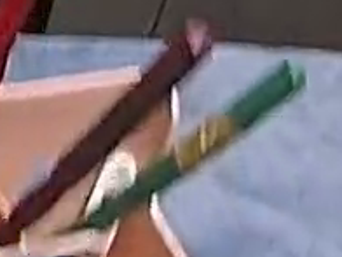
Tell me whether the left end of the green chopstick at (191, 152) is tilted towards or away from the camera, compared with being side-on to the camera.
away
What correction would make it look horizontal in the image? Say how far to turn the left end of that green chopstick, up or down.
turn it 36 deg up
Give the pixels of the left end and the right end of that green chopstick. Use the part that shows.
(79, 230) and (300, 69)
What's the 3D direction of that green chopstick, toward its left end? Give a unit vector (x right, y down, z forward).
[-0.74, 0.52, 0.43]
